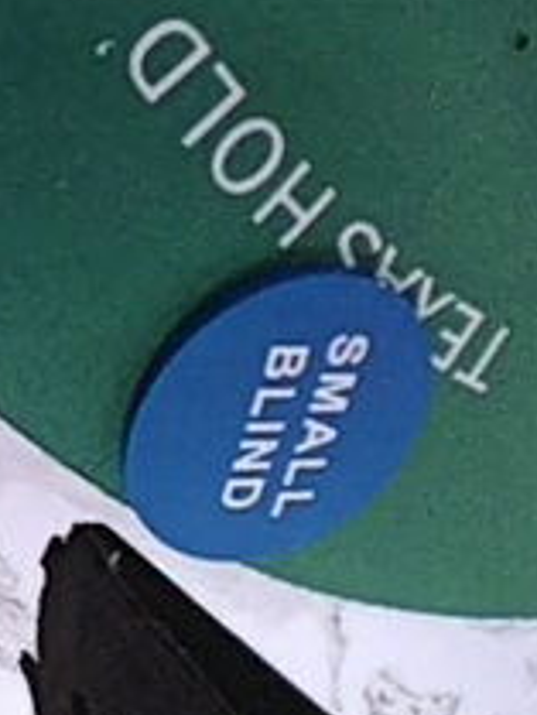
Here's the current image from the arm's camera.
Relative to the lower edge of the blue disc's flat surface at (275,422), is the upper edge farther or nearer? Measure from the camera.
Nearer
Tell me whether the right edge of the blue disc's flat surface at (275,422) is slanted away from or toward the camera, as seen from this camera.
Away from the camera
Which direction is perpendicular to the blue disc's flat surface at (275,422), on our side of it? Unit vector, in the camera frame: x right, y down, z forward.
x=0.39, y=0.50, z=-0.77
